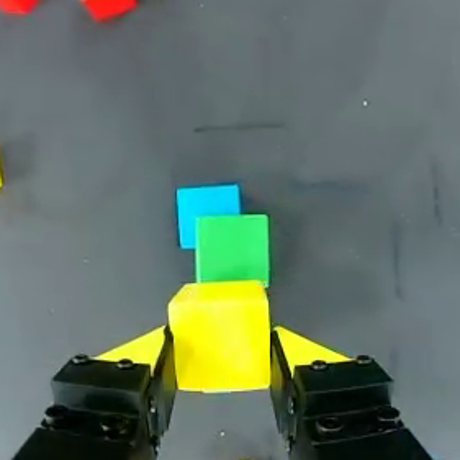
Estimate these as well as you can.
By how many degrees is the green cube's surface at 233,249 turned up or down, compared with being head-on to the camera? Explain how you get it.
Normal (right, down, forward): [-0.02, 0.07, -1.00]
Result: 7 degrees down
